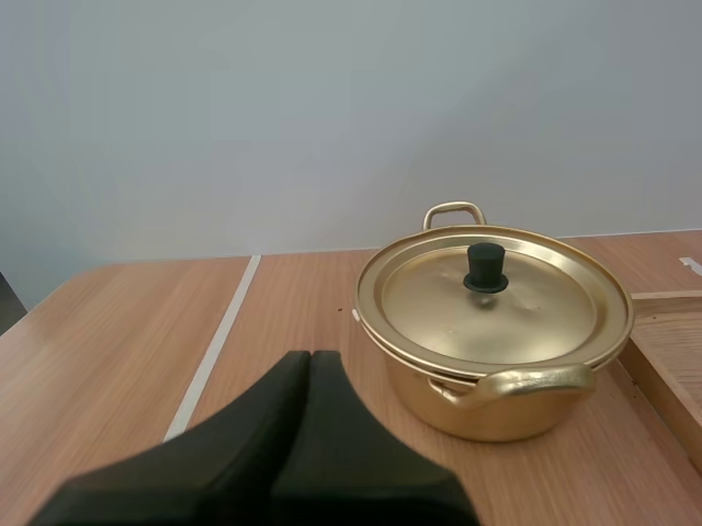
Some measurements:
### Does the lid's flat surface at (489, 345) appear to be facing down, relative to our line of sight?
nope

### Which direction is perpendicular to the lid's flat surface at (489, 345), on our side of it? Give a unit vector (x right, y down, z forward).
(-0.11, -0.85, -0.51)

